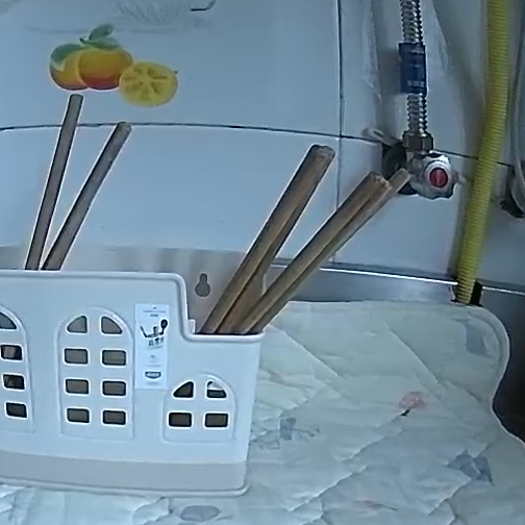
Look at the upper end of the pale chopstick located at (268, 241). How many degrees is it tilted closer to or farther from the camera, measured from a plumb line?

closer to the camera by 25 degrees

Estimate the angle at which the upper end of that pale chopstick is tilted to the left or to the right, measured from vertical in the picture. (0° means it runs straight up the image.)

to the right by 33 degrees

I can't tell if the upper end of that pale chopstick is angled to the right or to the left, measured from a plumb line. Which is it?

to the right

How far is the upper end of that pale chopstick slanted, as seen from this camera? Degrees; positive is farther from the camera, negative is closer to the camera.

-34

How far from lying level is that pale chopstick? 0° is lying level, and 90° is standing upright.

56 degrees

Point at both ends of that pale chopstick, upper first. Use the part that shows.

(328, 146) and (206, 336)

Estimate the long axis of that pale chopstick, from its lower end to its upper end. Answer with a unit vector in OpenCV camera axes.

x=0.46, y=-0.69, z=-0.57

